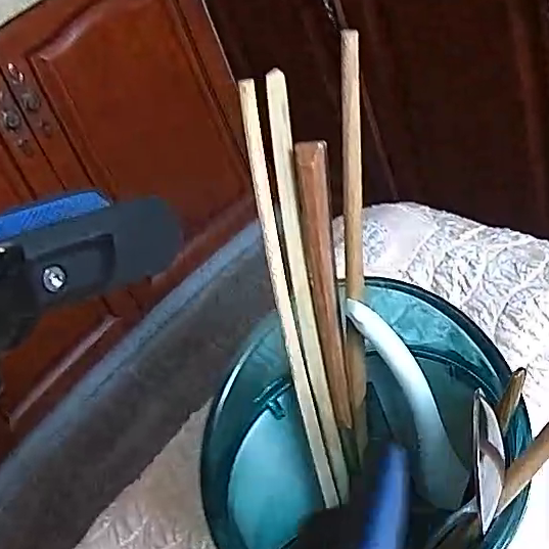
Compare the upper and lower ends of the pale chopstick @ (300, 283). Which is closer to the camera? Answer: The upper end.
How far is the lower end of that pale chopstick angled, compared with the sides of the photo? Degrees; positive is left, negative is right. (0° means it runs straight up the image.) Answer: -9
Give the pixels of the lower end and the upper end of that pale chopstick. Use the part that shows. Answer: (342, 496) and (272, 70)
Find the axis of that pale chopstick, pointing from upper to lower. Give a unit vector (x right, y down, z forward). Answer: x=0.17, y=0.95, z=0.24
